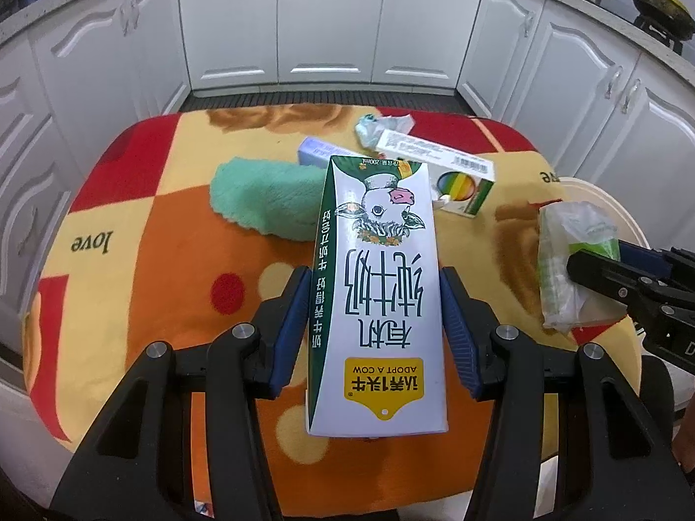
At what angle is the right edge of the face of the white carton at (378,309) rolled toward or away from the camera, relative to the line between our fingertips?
Away by 7°
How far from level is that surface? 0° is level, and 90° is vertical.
9°
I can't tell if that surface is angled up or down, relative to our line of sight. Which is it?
Up
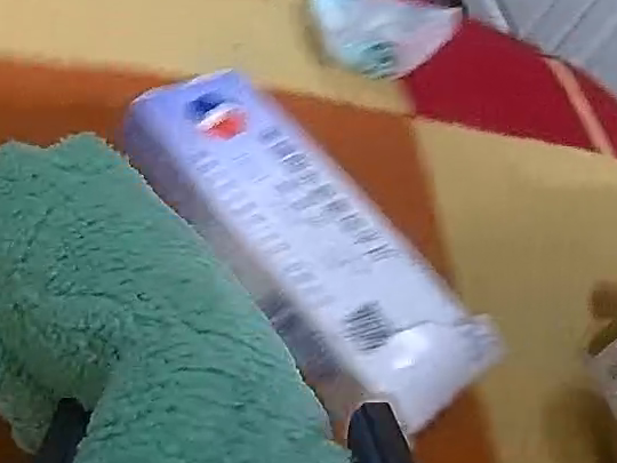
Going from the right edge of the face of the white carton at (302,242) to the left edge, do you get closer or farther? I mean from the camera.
Closer
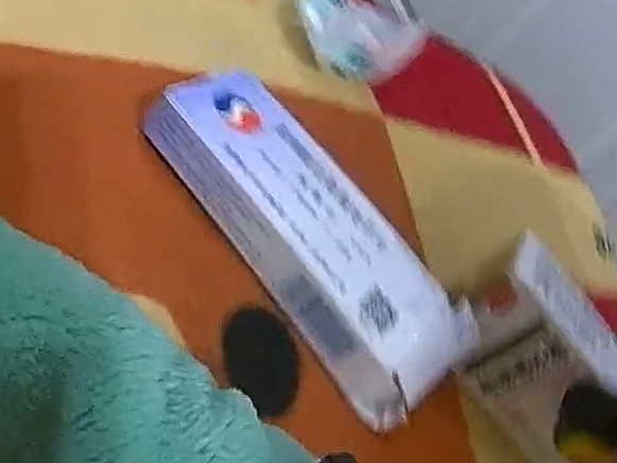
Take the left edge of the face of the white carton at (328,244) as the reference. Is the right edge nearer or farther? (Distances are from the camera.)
Farther
